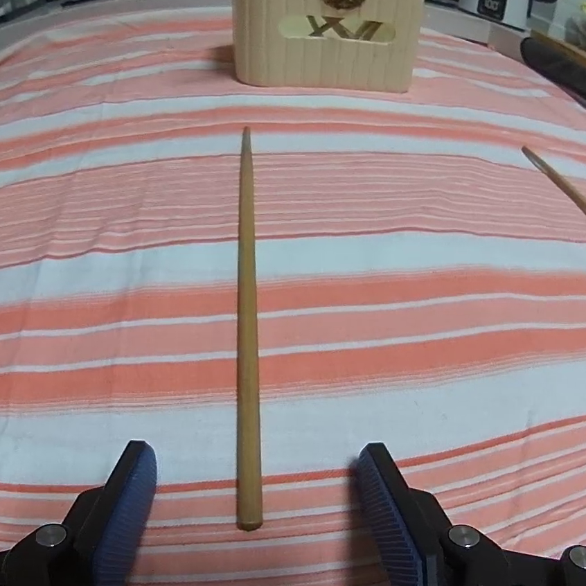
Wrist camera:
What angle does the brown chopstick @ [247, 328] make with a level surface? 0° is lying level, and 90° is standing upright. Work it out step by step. Ends: upper [245, 127]; lower [250, 530]
Axis, lower to upper (right, down, forward): (-0.08, -0.72, 0.69)
Up: (0.07, -0.69, -0.72)
Result: 1 degree
